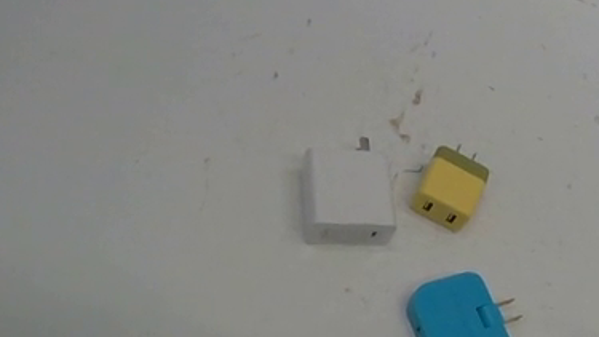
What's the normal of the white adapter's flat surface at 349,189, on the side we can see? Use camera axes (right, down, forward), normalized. (0.15, -0.56, -0.81)
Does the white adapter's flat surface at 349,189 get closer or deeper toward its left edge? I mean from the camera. closer
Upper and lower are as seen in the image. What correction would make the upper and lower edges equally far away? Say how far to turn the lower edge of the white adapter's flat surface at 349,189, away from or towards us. turn it 33 degrees away from us
